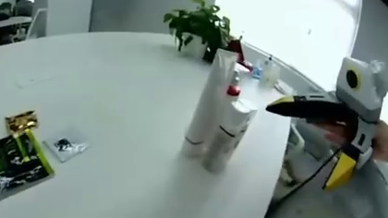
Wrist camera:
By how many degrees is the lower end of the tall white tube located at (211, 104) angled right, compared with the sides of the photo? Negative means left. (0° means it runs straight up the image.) -20
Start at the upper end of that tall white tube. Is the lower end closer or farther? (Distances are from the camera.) farther
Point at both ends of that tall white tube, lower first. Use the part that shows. (189, 157) and (228, 50)
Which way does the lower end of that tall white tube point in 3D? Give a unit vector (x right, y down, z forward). (-0.30, 0.86, 0.42)
